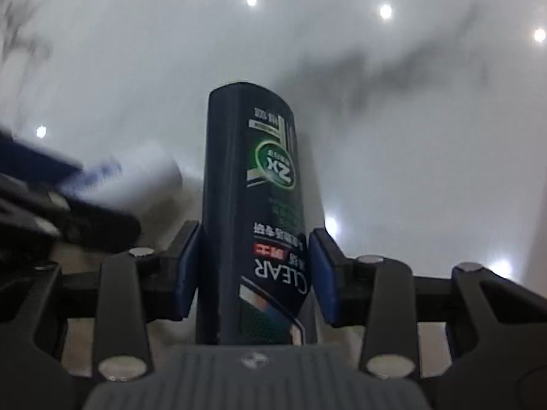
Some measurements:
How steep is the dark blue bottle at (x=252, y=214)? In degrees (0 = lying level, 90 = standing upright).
10°
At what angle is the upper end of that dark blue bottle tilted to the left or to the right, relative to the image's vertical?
left by 1°
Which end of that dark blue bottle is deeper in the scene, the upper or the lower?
upper
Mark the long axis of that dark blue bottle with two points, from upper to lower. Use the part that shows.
(x=249, y=82) and (x=254, y=345)
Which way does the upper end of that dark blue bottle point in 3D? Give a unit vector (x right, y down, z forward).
(-0.04, -0.86, 0.51)
